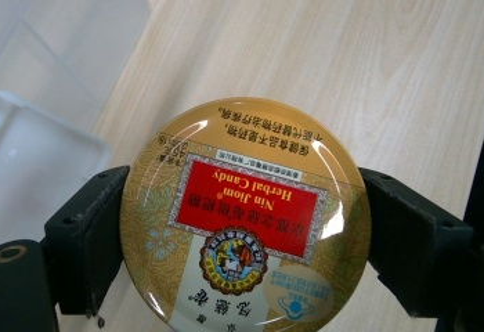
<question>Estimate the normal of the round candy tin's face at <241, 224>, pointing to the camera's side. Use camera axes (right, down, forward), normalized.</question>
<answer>(0.08, -0.07, -0.99)</answer>
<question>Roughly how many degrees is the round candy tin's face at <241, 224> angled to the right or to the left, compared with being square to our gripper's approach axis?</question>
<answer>1° to the left.</answer>
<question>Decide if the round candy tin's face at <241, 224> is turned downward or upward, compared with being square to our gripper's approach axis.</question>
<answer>Upward.</answer>
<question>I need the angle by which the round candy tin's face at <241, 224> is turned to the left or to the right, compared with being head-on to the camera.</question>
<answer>4° to the right.</answer>
